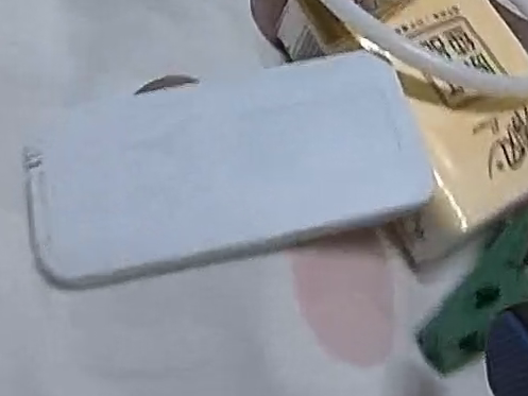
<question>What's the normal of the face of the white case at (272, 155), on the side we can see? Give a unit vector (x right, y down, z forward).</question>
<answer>[-0.03, -0.30, -0.95]</answer>
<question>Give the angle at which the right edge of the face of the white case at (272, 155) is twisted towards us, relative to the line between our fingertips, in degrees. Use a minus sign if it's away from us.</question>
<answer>7</answer>
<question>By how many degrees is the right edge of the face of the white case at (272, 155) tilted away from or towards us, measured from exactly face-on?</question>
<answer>Towards by 1 degree</answer>
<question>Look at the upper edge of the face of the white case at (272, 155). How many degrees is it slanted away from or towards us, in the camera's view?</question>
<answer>Away by 21 degrees</answer>
